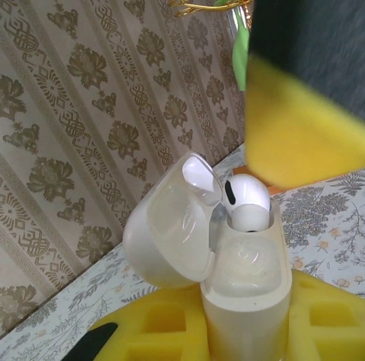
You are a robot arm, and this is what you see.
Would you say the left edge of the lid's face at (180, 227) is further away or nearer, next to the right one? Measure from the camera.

nearer

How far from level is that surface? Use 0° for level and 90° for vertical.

66 degrees

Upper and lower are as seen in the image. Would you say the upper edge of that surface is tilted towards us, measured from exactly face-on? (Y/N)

N

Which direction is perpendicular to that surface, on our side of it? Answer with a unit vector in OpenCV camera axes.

[0.71, -0.60, -0.36]

